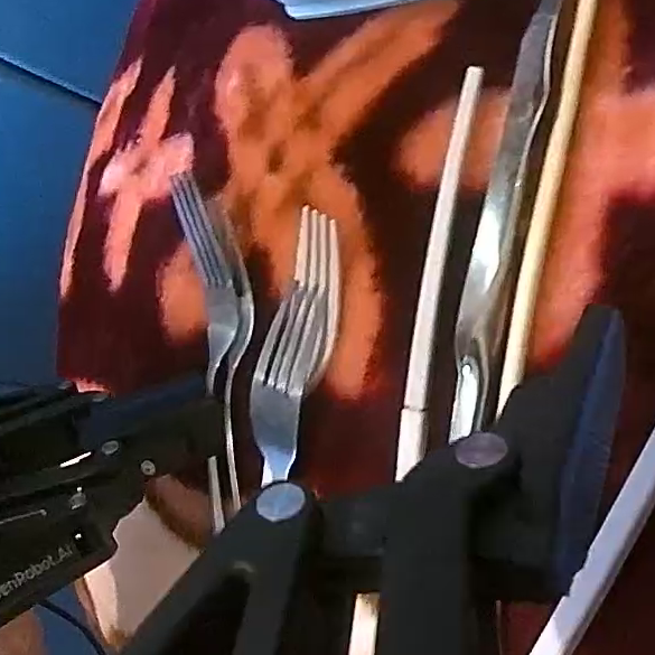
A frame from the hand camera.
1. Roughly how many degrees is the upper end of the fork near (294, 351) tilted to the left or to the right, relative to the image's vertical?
16 degrees to the right
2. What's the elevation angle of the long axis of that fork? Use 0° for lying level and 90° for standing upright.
6 degrees
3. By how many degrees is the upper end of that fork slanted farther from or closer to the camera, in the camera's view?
6 degrees closer to the camera
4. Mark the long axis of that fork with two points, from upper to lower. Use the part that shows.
(337, 219) and (261, 485)
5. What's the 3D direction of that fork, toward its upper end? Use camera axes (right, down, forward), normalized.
(0.33, -0.94, -0.05)
